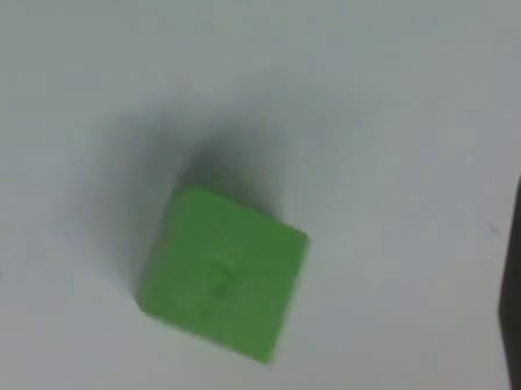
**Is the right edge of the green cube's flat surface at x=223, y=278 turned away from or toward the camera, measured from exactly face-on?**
away

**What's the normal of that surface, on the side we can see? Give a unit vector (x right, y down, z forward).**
x=0.21, y=0.00, z=-0.98

